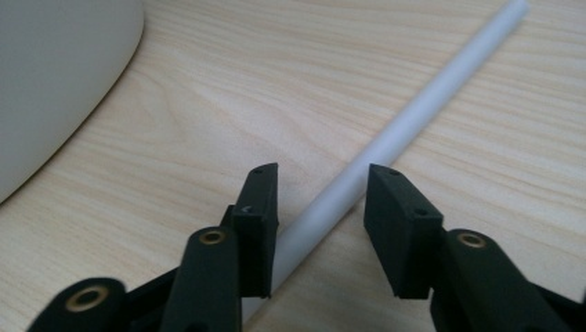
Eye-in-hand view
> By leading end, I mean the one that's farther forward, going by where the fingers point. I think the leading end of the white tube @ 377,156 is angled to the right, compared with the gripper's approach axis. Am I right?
Yes
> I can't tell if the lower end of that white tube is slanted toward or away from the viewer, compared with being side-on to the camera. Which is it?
Toward
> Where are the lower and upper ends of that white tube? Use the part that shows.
262,277 and 524,1
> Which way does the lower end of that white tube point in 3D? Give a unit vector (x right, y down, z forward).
[-0.69, 0.63, -0.35]
